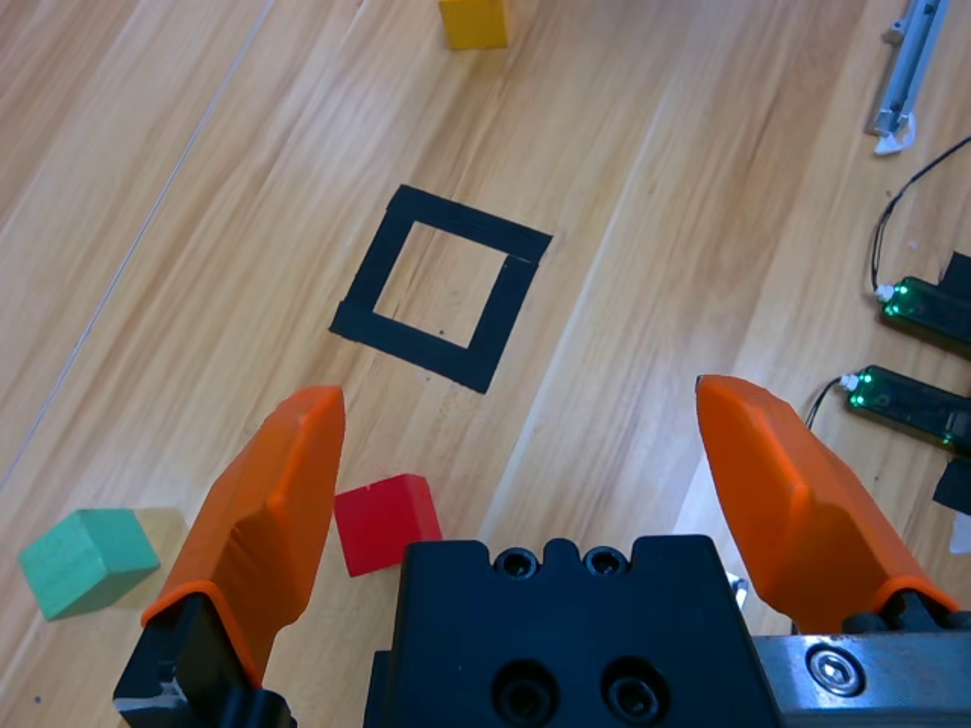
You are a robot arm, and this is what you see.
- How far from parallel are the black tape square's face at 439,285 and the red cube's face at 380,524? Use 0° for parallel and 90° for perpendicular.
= 4°
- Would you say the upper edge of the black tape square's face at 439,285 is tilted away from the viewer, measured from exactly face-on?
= yes
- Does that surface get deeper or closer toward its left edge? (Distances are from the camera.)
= deeper
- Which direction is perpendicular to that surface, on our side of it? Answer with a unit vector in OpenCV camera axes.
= [-0.14, -0.23, -0.96]
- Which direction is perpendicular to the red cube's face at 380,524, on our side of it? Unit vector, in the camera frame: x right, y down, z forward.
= [-0.19, -0.17, -0.97]
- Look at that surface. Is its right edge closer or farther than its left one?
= closer
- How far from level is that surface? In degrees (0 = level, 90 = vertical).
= 4°
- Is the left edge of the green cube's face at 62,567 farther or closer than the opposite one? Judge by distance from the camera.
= farther
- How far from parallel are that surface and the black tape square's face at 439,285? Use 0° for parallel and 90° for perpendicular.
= 1°
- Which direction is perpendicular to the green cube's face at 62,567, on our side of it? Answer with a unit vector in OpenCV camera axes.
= [-0.13, -0.21, -0.97]
